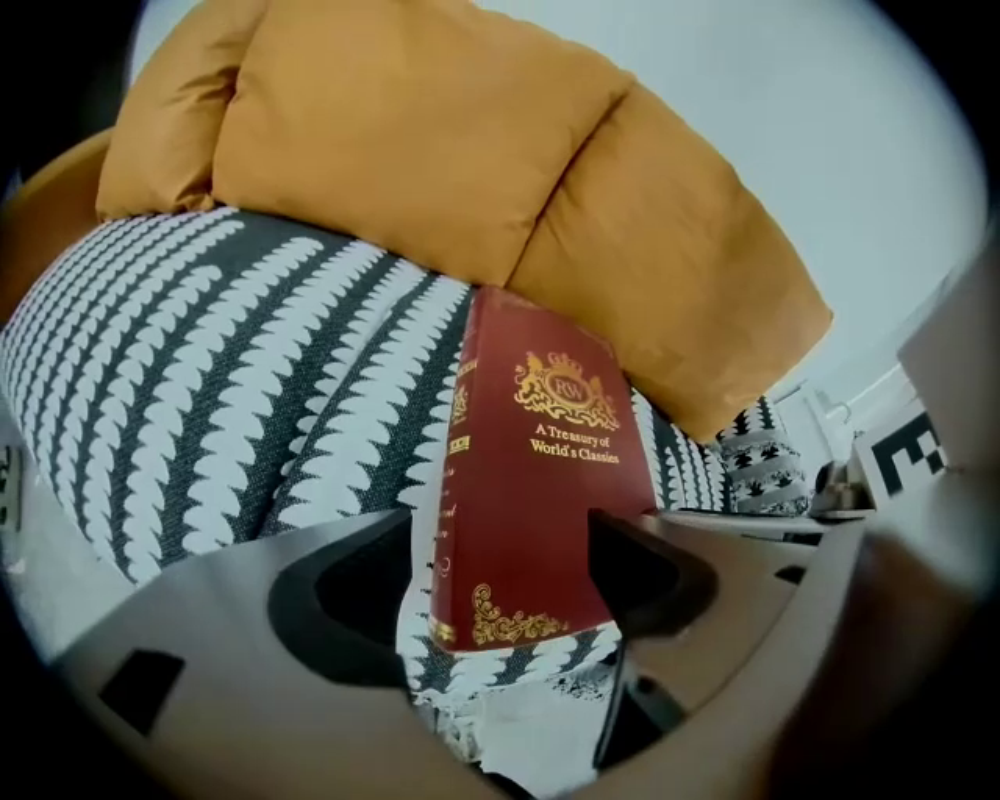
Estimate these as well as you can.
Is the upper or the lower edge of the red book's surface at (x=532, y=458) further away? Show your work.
Normal (right, down, forward): (0.39, -0.48, -0.79)
Result: The upper edge.
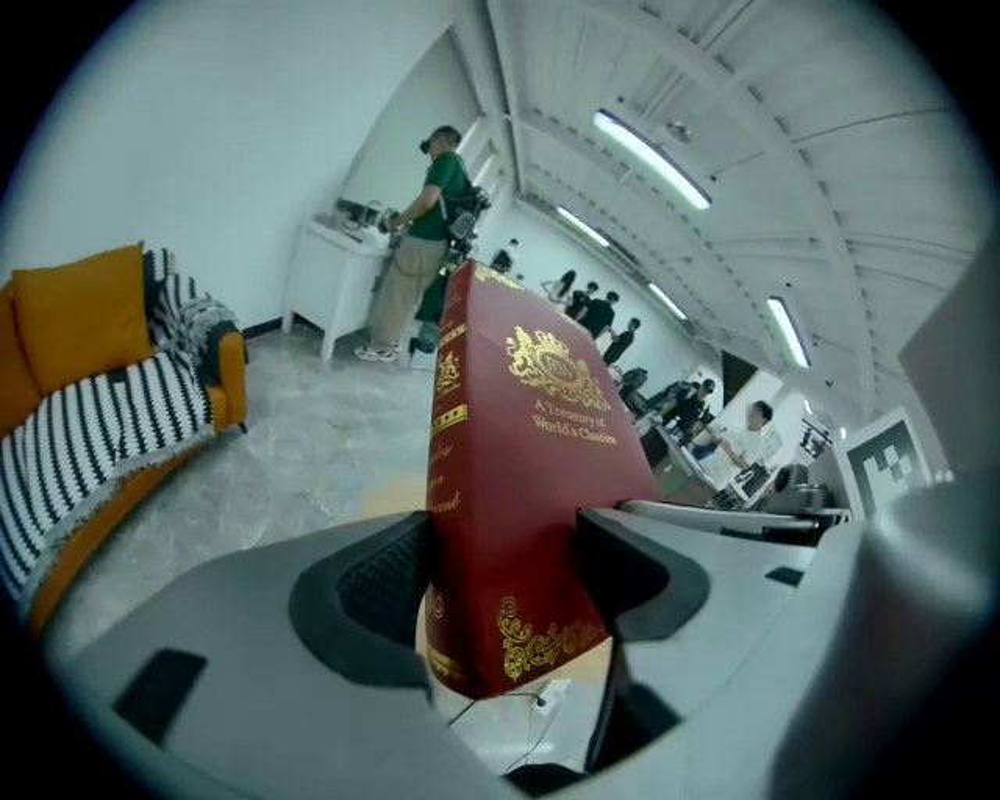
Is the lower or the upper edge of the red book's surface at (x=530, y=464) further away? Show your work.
Normal (right, down, forward): (0.57, -0.46, -0.68)
Result: The upper edge.
